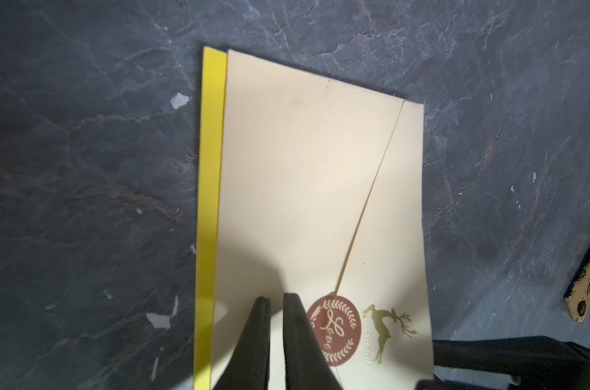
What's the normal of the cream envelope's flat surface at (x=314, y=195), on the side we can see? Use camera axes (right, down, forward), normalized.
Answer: [0.49, 0.08, -0.87]
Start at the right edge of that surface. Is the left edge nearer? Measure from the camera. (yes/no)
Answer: yes
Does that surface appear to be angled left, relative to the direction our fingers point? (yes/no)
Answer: no
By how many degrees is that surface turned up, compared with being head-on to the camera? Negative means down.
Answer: -6
